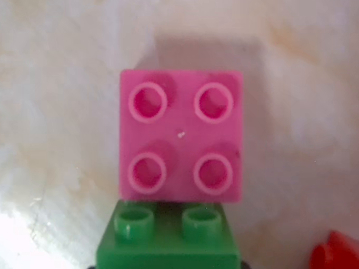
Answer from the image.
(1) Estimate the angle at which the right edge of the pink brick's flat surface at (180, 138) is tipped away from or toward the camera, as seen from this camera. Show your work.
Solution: Normal (right, down, forward): [0.00, 0.11, -0.99]
Result: 0 deg
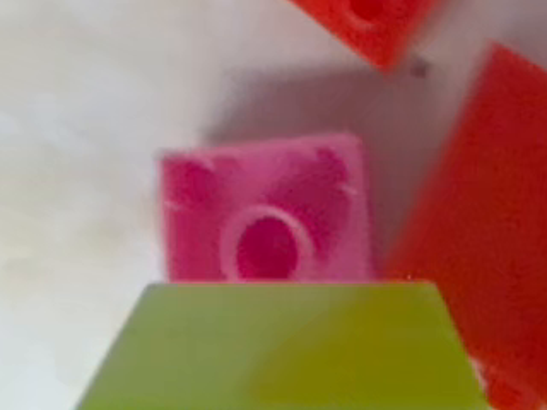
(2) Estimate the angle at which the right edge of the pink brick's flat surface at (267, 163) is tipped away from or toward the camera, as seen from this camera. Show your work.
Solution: Normal (right, down, forward): [-0.10, 0.12, -0.99]
Result: toward the camera by 6 deg
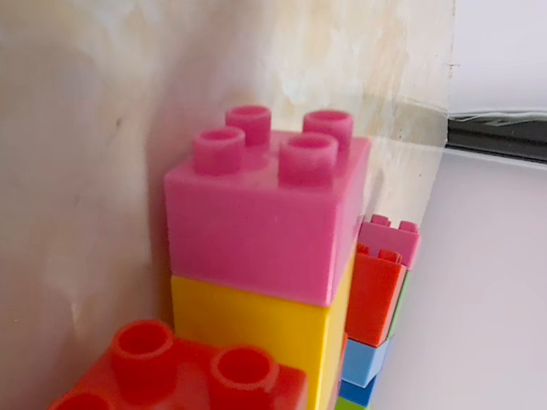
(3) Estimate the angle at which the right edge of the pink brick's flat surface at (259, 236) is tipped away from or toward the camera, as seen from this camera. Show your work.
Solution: Normal (right, down, forward): [-0.26, 0.33, -0.91]
Result: toward the camera by 18 deg
